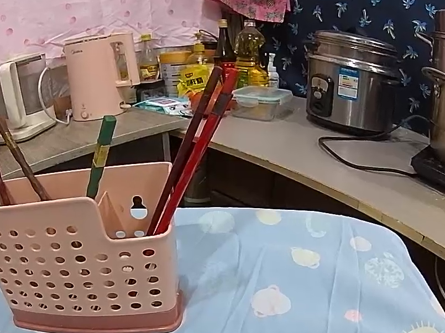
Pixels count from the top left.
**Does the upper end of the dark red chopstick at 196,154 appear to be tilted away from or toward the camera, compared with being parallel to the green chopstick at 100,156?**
away from the camera

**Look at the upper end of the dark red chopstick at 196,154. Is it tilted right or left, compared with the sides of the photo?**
right

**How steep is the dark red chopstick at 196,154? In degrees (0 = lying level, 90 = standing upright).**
58°

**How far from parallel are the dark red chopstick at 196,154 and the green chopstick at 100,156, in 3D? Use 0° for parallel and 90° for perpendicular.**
24°

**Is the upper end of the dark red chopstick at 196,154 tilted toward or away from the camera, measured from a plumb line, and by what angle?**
away from the camera by 11°

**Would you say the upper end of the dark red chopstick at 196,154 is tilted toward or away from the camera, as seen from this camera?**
toward the camera

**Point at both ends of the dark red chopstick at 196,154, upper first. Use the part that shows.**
238,72 and 156,238

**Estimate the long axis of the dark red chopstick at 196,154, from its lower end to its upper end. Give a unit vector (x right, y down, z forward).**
[0.45, -0.88, -0.15]

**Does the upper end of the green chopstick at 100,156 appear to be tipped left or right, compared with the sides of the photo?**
right

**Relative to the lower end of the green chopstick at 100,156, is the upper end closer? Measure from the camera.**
yep

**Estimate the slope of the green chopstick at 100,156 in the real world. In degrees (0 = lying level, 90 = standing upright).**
59°

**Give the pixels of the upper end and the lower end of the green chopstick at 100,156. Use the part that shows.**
111,115 and 90,198

